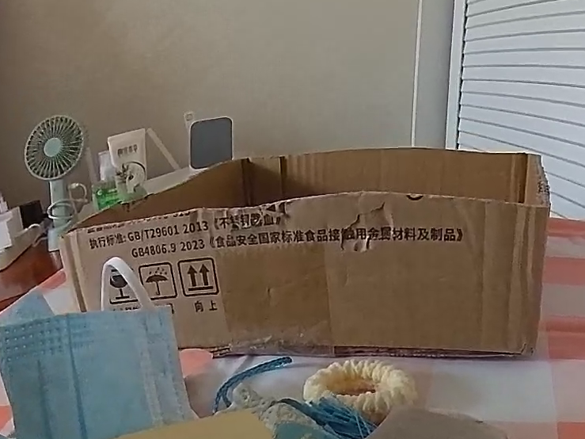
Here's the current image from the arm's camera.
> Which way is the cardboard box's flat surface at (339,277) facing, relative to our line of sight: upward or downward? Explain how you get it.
Normal (right, down, forward): x=-0.31, y=0.25, z=-0.92
Result: Down.
